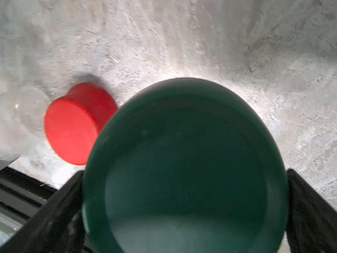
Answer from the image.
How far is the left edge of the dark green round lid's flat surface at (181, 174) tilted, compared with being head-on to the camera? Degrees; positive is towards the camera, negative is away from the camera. -3
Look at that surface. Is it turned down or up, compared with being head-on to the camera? Down
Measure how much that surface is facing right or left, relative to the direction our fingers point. Left by 3°
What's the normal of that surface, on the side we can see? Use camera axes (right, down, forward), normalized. [-0.10, 0.29, -0.95]
